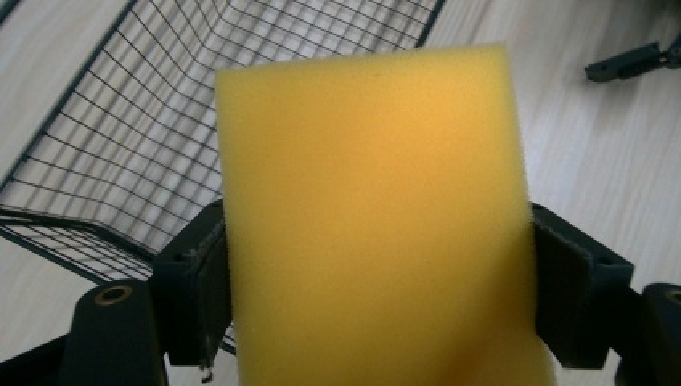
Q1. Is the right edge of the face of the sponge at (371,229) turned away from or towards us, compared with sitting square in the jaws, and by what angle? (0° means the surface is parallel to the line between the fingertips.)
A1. away by 2°

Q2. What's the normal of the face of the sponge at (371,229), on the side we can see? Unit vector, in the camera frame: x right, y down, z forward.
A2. x=0.04, y=-0.02, z=-1.00

